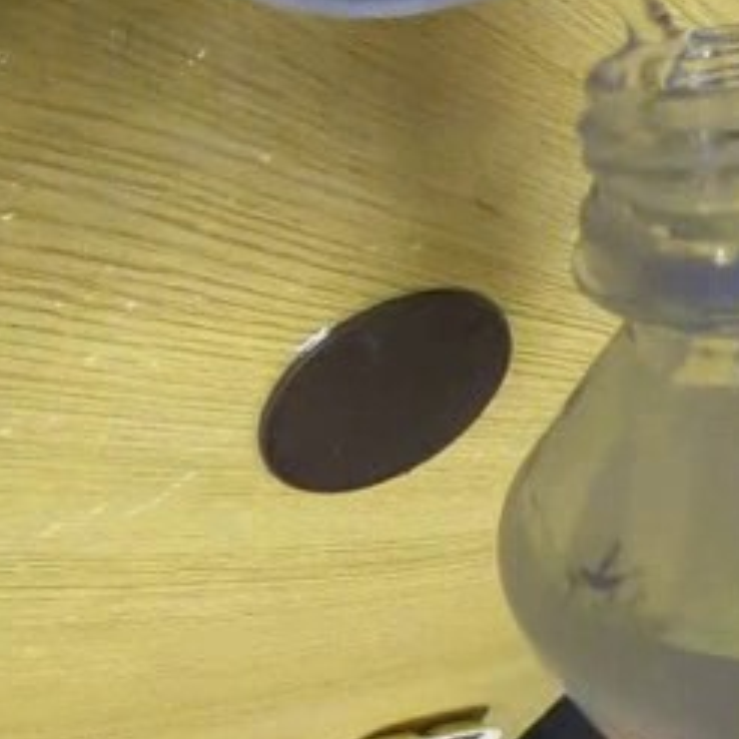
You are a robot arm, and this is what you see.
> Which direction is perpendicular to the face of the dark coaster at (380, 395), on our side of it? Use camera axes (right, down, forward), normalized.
x=0.45, y=0.65, z=-0.61
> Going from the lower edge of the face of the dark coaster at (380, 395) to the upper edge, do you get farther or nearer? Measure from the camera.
nearer
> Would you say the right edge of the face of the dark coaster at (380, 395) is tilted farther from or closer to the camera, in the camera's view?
farther from the camera
